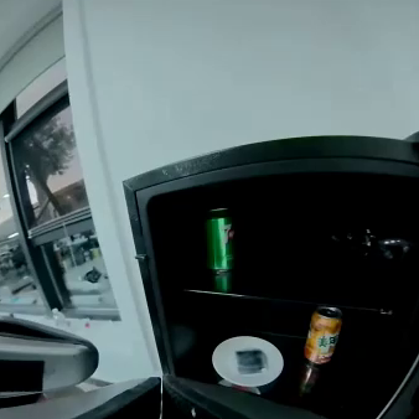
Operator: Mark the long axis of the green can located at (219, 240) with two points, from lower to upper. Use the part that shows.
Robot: (220, 271) and (218, 208)
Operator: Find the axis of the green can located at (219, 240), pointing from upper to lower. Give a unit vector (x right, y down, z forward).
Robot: [0.08, 1.00, 0.01]
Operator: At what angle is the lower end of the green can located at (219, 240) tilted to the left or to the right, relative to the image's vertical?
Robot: Right by 2 degrees
